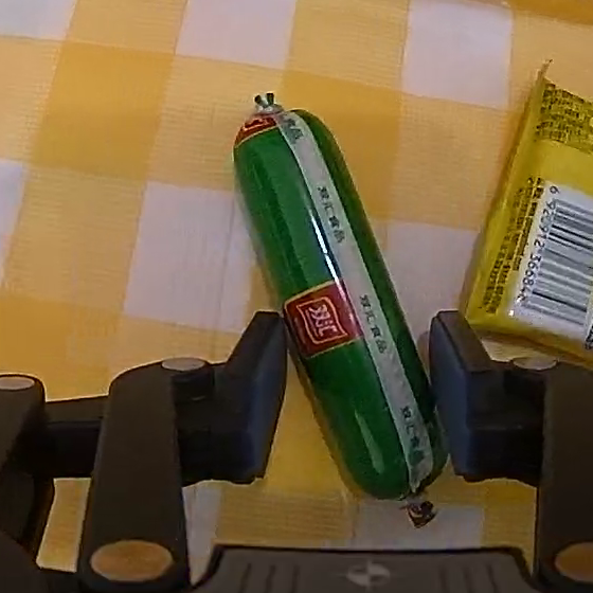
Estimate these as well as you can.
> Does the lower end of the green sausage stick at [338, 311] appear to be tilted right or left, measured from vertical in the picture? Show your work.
Ends: lower [417, 525]; upper [264, 93]
Result: right
